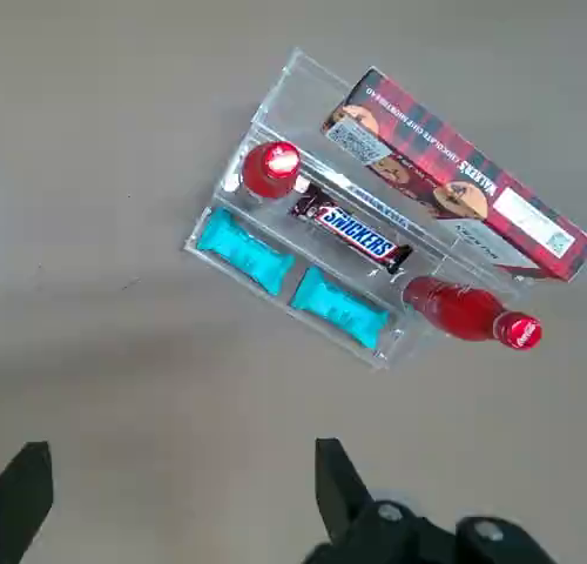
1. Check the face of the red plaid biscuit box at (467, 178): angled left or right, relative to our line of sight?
Right.
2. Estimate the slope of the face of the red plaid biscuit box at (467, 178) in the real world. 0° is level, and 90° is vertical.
1 degree.
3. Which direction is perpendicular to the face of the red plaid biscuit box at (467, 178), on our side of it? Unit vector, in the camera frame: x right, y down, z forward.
[0.16, 0.12, -0.98]
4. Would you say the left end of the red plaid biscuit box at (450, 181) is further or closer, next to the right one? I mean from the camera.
Closer.
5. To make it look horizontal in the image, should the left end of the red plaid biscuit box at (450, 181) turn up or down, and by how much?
Turn it down by 38 degrees.
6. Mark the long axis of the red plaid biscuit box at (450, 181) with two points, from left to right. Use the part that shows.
(343, 96) and (572, 277)
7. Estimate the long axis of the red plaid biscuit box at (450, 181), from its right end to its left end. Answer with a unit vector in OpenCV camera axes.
[-0.78, -0.59, -0.19]
